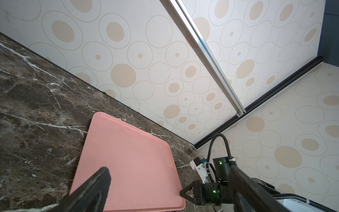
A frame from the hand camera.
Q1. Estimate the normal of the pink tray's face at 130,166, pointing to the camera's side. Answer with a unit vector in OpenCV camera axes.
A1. [0.73, -0.63, -0.29]

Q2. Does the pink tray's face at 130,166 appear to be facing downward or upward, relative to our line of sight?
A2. up

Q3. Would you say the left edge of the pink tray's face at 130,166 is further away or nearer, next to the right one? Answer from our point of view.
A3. nearer

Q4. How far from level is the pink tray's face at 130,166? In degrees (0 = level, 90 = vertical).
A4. 0 degrees

